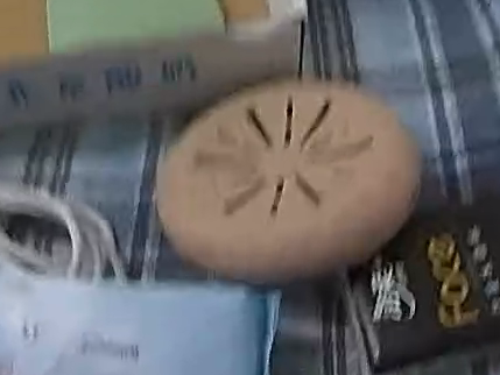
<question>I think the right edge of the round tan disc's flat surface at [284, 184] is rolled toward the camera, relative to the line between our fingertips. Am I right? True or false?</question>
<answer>True.</answer>
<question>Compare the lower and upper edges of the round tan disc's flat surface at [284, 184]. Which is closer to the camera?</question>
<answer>Lower.</answer>
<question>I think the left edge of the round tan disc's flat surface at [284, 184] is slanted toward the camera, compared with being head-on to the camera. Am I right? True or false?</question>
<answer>False.</answer>
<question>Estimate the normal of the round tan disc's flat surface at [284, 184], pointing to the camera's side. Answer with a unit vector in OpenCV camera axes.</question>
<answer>x=-0.22, y=-0.70, z=-0.68</answer>
